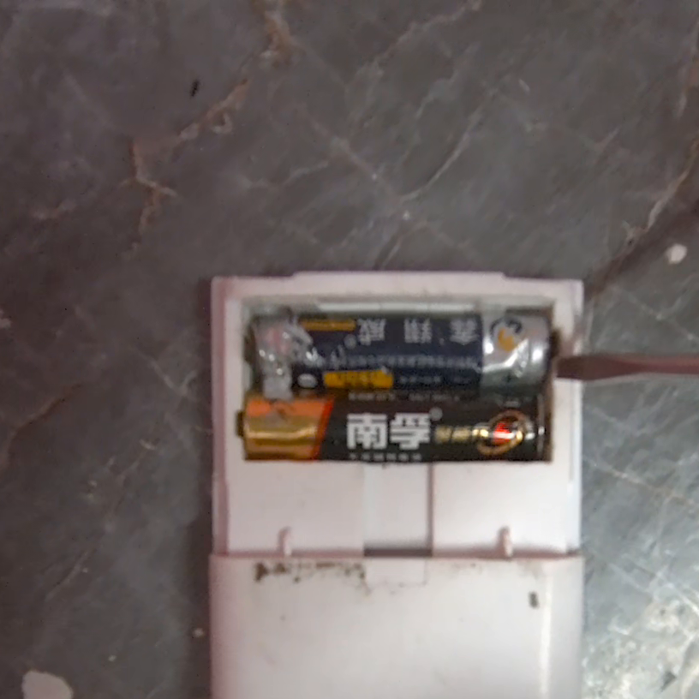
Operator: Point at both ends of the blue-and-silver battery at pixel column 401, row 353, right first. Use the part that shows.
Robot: column 552, row 353 and column 252, row 354
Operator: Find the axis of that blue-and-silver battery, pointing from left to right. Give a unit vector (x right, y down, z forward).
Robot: x=1.00, y=-0.01, z=-0.04
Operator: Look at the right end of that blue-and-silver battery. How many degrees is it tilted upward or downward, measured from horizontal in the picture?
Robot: 0°
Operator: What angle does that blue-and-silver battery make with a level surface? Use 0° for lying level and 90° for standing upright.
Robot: 1°
